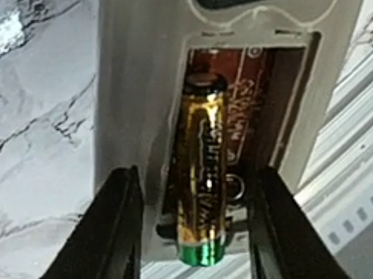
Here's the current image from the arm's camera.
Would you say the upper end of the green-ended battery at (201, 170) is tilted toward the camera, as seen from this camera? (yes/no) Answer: yes
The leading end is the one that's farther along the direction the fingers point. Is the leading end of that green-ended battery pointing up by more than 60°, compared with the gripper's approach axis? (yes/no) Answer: yes
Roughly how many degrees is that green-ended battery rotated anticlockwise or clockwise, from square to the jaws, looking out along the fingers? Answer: clockwise by 2°
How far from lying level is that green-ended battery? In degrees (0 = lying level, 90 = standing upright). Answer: 6°
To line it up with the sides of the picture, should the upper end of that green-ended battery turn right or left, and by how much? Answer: turn it left by 1°
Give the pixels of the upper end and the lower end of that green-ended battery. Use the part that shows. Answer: (204, 74) and (199, 266)
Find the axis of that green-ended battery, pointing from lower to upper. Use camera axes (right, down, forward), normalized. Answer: x=0.01, y=-0.85, z=-0.52
